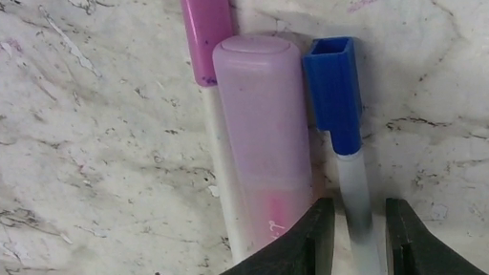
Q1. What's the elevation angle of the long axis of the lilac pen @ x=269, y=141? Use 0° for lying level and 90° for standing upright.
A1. 2°.

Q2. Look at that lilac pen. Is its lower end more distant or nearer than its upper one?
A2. More distant.

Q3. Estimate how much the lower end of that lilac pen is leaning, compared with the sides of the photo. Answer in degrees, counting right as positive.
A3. 9

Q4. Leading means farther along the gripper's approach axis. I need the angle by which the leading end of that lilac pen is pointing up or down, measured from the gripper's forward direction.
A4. 75° up.

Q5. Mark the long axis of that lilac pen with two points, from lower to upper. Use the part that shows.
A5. x=285, y=244 and x=252, y=34

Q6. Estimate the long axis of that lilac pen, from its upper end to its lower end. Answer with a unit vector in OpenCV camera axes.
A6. x=0.15, y=0.84, z=0.53

